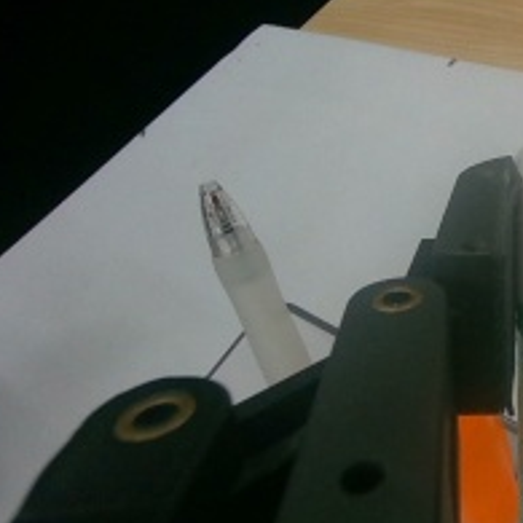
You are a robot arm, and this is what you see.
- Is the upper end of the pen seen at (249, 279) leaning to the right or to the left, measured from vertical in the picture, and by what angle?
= 23° to the left
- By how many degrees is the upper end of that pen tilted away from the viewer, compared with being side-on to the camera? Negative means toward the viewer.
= -17
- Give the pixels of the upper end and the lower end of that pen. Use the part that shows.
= (208, 181) and (290, 375)
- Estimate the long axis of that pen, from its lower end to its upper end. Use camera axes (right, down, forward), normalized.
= (-0.35, -0.90, -0.26)
